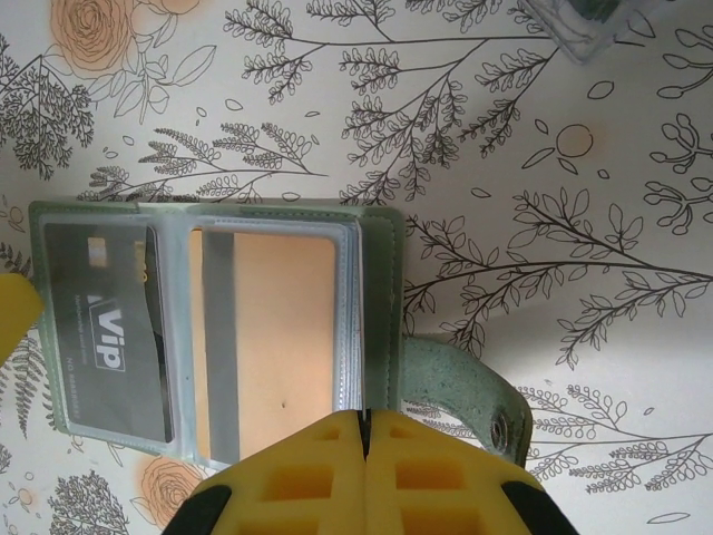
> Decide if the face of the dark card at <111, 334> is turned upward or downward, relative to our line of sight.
Downward.
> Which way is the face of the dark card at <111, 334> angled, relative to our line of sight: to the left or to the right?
To the left.
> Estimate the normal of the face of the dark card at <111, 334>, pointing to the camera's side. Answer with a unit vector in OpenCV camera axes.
(-0.32, 0.17, -0.93)
